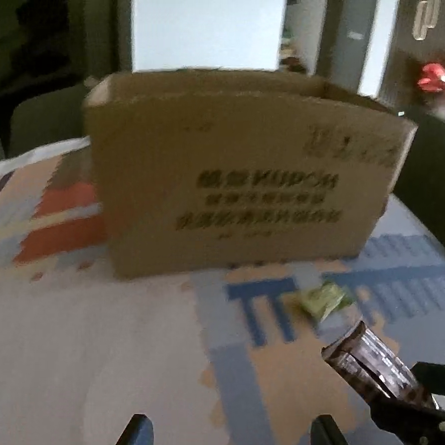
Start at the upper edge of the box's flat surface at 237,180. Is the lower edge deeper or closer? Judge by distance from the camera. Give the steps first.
Normal (right, down, forward): (0.19, 0.59, -0.78)
Result: Deeper.
